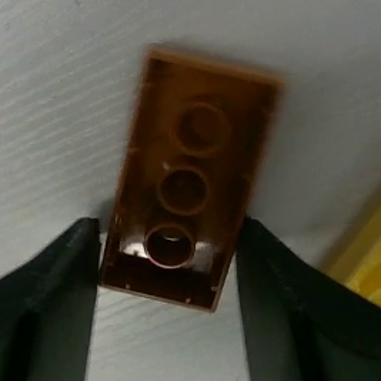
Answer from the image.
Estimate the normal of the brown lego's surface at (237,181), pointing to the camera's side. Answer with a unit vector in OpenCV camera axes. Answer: (-0.04, 0.37, -0.93)
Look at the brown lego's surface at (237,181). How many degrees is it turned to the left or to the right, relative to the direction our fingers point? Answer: To the left by 4 degrees
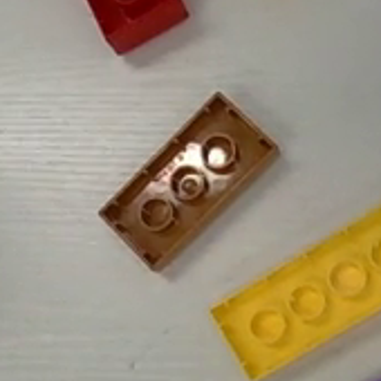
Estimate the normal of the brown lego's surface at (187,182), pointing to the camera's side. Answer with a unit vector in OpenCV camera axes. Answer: (-0.21, -0.18, -0.96)
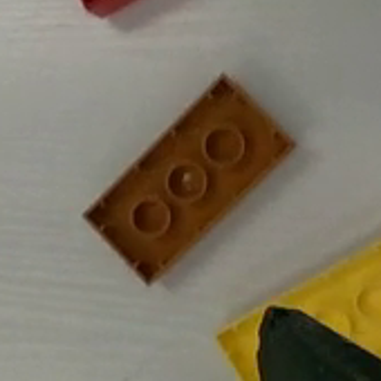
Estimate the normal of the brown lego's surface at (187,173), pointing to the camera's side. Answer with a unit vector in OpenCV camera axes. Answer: (-0.16, 0.02, -0.99)
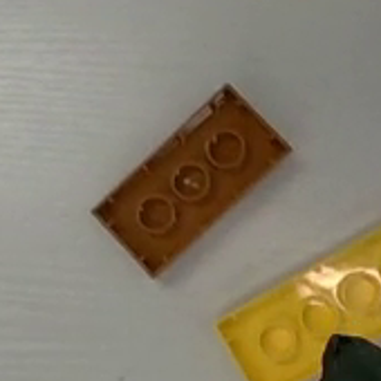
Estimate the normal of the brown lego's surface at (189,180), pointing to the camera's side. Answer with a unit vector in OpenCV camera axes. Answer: (-0.04, -0.12, -0.99)
